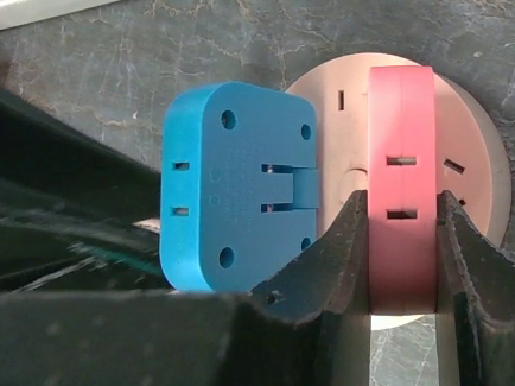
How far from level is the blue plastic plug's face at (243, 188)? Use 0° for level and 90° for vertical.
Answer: 83 degrees
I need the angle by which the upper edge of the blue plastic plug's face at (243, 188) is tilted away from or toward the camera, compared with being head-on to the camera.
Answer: Away by 2 degrees
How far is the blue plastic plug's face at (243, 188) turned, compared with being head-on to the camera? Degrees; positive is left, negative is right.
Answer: -42
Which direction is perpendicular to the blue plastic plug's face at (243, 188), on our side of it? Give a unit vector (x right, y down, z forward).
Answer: x=0.69, y=-0.02, z=-0.72
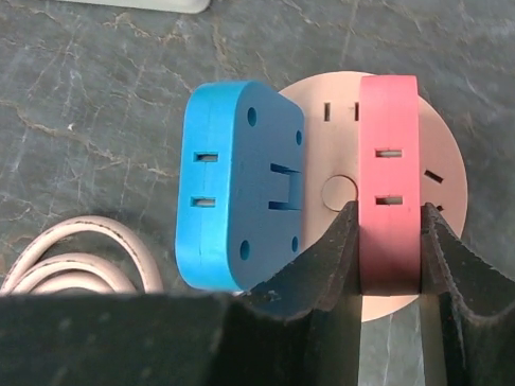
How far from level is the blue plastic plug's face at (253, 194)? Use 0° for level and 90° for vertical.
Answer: 84 degrees
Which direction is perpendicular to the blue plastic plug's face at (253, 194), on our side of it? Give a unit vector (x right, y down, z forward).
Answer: x=0.87, y=0.00, z=-0.49
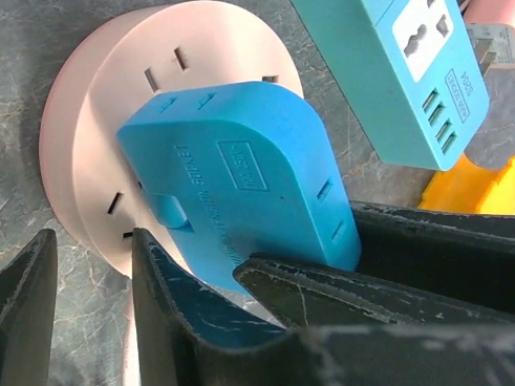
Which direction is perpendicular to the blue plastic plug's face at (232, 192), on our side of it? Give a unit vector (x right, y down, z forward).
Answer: x=-0.41, y=0.63, z=-0.66
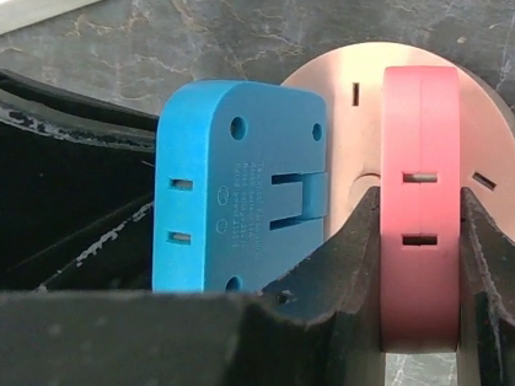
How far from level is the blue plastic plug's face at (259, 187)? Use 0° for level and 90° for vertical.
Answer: 87 degrees
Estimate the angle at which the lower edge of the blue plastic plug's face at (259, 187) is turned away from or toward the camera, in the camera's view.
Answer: Away by 4 degrees
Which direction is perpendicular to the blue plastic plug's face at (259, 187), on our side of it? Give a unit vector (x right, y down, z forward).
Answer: x=0.80, y=0.05, z=-0.60
